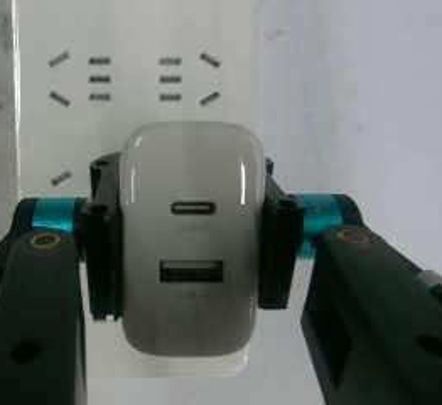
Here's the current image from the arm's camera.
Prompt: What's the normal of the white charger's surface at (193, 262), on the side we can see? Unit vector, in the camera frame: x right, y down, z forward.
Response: x=0.18, y=0.15, z=-0.97

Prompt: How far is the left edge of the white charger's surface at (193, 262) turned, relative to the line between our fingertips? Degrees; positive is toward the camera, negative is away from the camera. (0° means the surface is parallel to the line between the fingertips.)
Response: -1

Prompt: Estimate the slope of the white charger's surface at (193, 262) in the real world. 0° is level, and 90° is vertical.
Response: 4°

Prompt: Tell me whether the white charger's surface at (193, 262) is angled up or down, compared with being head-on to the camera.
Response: down

